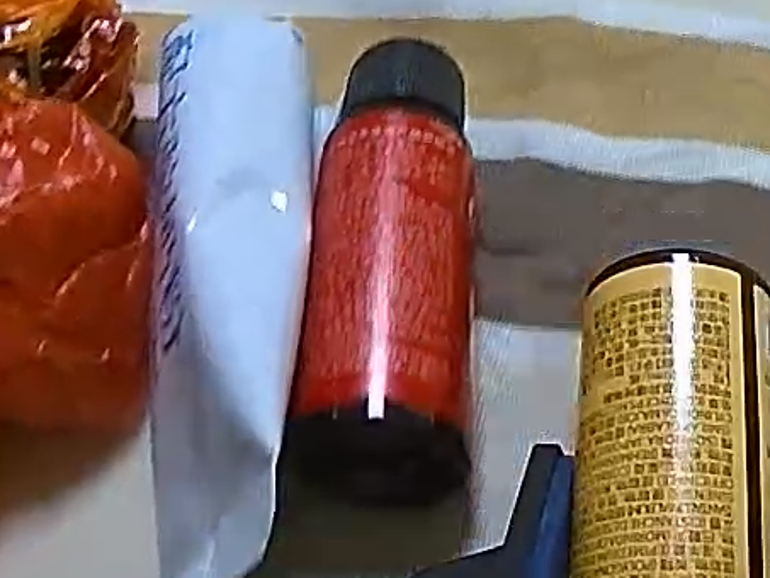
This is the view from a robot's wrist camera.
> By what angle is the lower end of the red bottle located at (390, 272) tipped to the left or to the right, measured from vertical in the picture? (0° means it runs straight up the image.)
4 deg to the left.
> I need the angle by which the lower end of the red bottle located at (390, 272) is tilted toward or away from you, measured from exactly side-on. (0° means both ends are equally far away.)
41 deg toward me.
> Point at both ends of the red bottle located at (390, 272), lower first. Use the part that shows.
(380, 507) and (409, 38)
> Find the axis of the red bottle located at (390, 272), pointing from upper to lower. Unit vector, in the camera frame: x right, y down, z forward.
x=-0.05, y=0.79, z=-0.61
